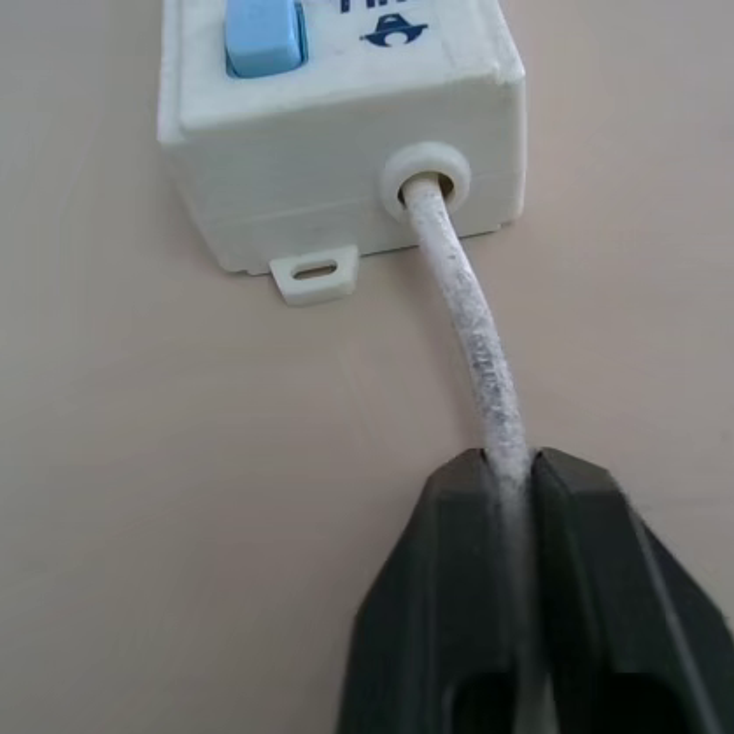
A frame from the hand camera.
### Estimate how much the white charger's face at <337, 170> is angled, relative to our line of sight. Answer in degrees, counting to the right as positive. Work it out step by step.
Normal (right, down, forward): [0.06, 0.76, -0.64]
Result: 2

